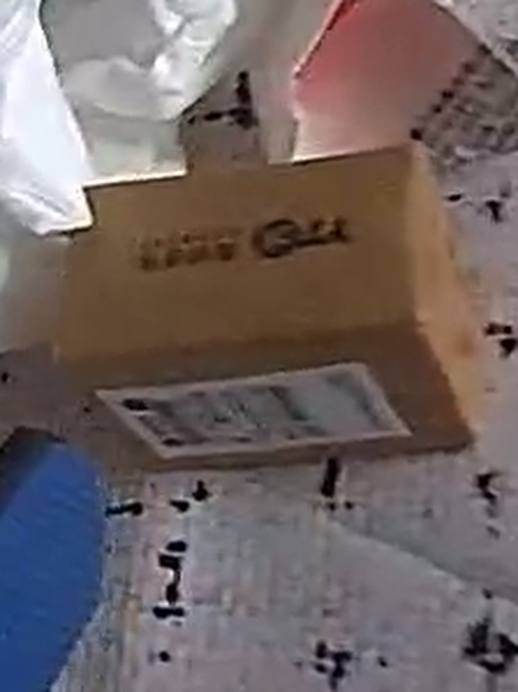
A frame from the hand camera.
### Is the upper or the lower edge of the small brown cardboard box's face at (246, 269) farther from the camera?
Upper.

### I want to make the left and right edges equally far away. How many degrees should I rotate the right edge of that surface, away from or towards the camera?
Turn it 22 deg away from the camera.

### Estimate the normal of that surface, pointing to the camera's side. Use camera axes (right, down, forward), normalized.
[-0.33, -0.43, -0.84]

